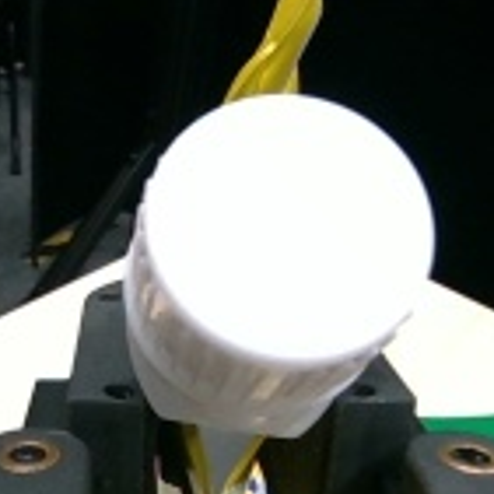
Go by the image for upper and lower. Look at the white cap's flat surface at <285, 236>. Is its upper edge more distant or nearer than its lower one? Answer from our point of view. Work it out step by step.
Normal (right, down, forward): (0.09, -0.27, -0.96)
Result: More distant
